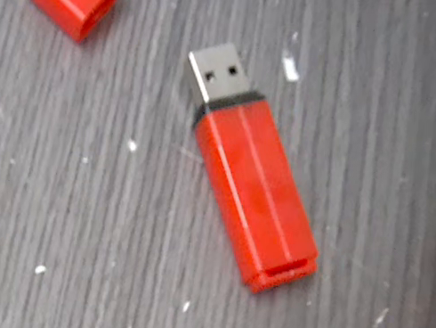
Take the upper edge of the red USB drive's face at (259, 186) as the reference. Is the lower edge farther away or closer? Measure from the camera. closer
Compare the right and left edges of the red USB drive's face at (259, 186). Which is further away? right
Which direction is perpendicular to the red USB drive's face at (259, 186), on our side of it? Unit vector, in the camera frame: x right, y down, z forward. (0.39, -0.45, -0.80)
